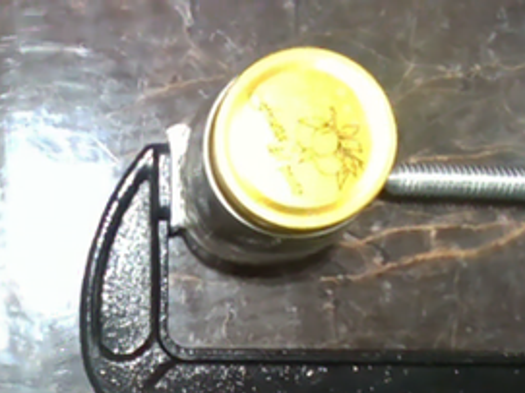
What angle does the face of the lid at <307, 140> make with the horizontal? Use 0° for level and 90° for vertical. 2 deg
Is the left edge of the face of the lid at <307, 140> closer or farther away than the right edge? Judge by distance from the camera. closer
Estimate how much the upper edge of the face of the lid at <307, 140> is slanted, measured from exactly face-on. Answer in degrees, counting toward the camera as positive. -13
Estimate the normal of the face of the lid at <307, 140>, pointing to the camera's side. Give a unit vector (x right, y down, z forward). x=0.19, y=-0.17, z=-0.97
